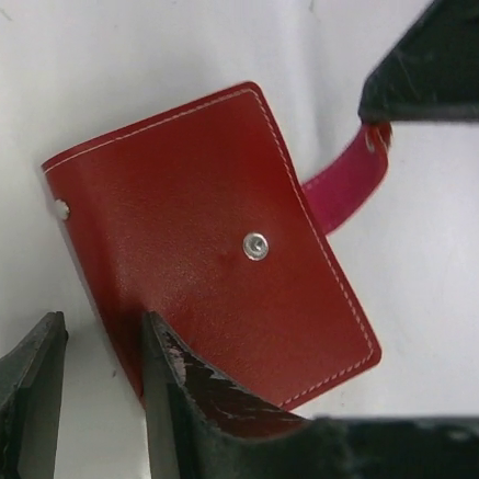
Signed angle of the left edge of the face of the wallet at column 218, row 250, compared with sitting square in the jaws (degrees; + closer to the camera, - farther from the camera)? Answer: 7
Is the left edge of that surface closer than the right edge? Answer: Yes.
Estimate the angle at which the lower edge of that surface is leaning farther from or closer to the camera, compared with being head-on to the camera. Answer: 5 deg closer.
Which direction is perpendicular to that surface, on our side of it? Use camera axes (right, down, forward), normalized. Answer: x=0.39, y=-0.10, z=-0.91
